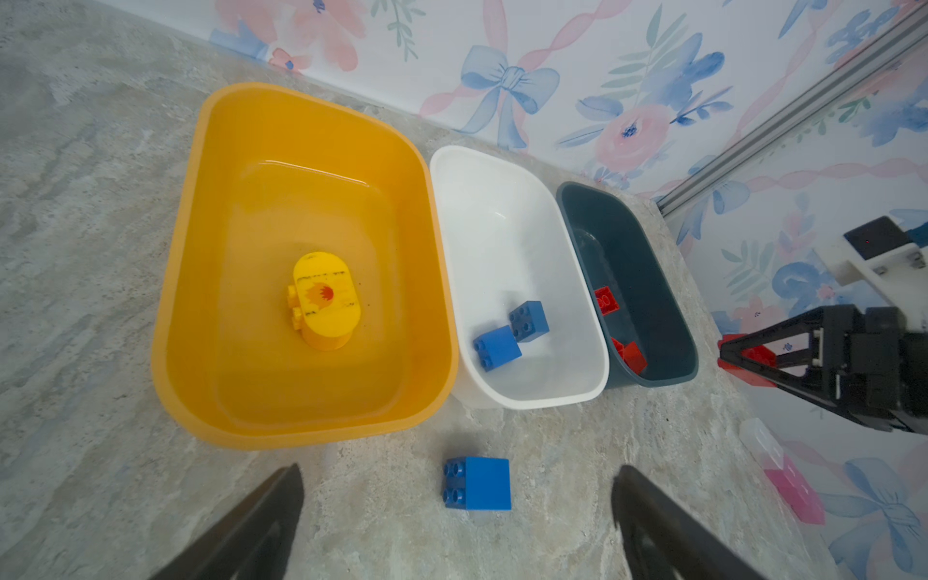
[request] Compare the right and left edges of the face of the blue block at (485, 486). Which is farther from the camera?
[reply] Right
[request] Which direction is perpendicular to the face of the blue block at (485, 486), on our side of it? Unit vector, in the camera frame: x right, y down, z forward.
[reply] x=0.48, y=-0.44, z=-0.76
